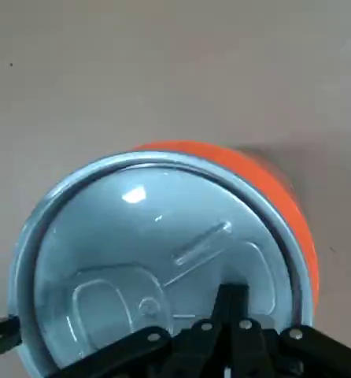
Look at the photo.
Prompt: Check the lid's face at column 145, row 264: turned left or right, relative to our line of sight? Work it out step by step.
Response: Normal (right, down, forward): [-0.35, 0.15, -0.92]
Result: left

